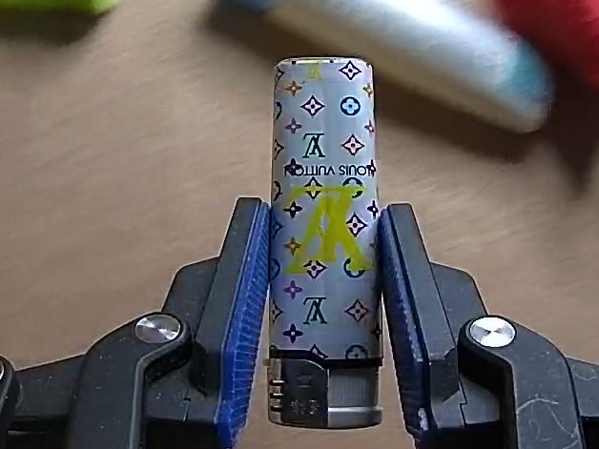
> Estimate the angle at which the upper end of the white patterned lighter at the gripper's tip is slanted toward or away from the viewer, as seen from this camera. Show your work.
Ends: upper (321, 57); lower (326, 428)
Axis, lower to upper (right, down, forward): x=0.00, y=-0.99, z=0.16
Result: Away from the viewer by 8°.
